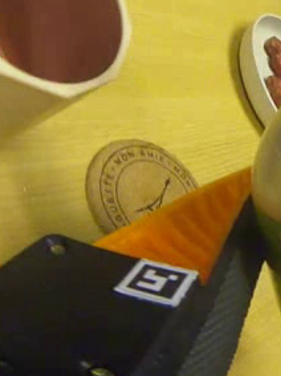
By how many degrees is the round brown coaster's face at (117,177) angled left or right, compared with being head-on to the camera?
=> 30 deg right.
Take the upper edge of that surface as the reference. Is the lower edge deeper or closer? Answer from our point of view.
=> Closer.
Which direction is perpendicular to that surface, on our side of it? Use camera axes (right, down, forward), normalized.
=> [0.52, -0.30, -0.80]
